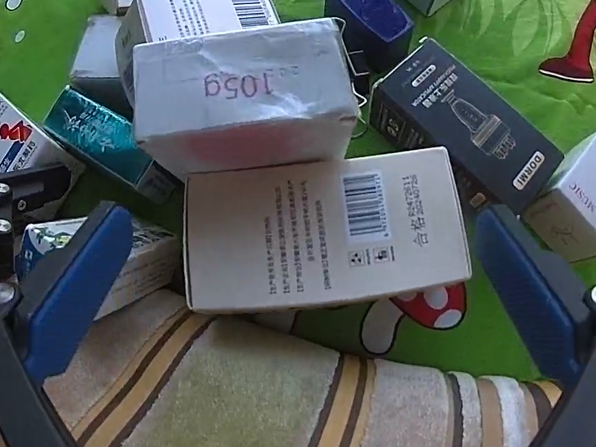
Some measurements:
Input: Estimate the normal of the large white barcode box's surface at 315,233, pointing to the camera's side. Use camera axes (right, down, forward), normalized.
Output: x=-0.05, y=-0.16, z=-0.99
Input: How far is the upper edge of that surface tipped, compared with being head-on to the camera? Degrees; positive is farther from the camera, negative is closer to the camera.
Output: 8
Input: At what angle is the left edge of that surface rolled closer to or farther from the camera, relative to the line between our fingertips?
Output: 2° farther from the camera
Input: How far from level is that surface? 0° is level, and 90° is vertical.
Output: 2°
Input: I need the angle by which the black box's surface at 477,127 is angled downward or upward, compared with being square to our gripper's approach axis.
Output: 44° upward
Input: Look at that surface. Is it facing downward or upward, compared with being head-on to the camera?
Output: Upward
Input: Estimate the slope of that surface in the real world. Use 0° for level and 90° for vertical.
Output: 1°
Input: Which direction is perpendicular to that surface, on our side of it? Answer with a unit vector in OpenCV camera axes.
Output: x=-0.07, y=-0.18, z=-0.98
